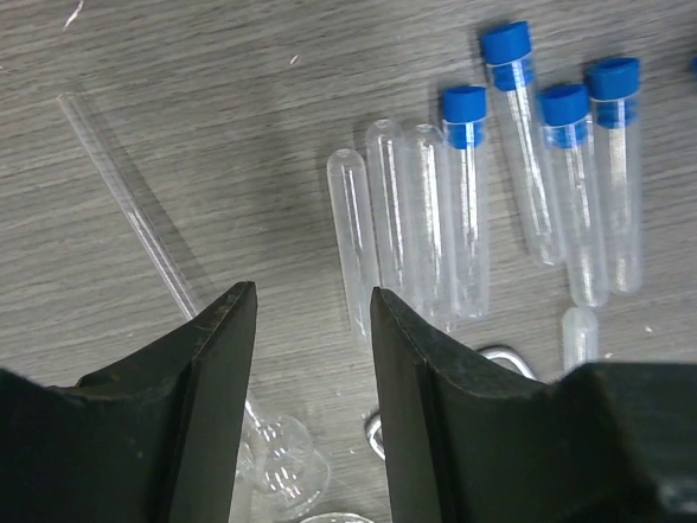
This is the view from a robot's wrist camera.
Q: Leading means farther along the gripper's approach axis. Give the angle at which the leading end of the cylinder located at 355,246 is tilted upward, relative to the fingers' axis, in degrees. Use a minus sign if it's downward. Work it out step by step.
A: Ends: upper 346,149; lower 364,344
Axis, lower to upper (right, down, forward): x=-0.08, y=-0.87, z=-0.48
Fingers: x=-0.04, y=-0.80, z=0.60
Result: 65
